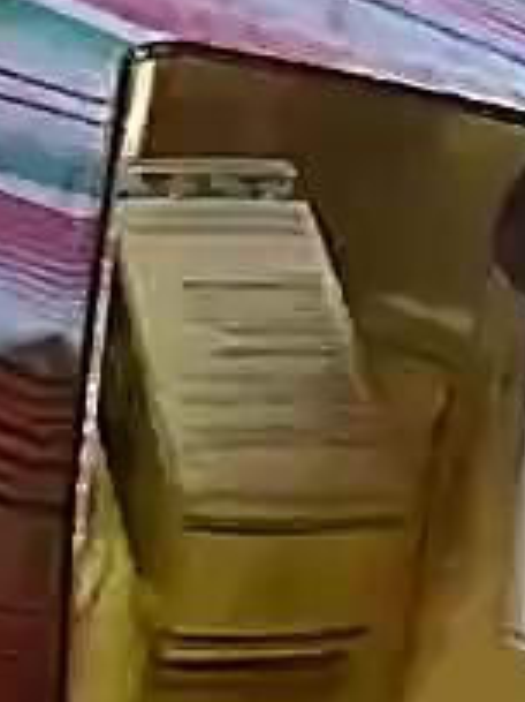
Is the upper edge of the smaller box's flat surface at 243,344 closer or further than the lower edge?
Further.
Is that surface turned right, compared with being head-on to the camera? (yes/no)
Yes.
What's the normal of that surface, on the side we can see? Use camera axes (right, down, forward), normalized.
(0.23, -0.72, -0.66)
